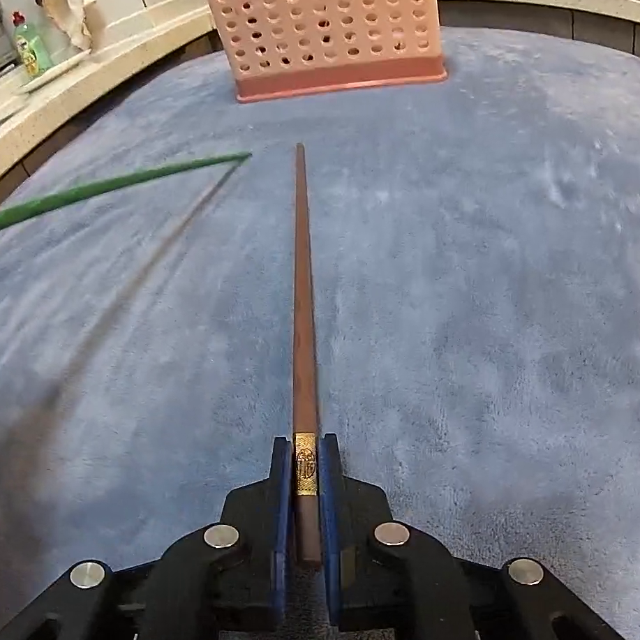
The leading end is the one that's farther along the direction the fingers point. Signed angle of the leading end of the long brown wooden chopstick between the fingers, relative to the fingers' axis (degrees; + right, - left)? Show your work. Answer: Ends: upper 300,144; lower 308,567
Axis, lower to upper (right, down, forward): x=-0.04, y=-0.73, z=0.69
Fingers: x=-0.03, y=-0.20, z=0.98
Result: -1
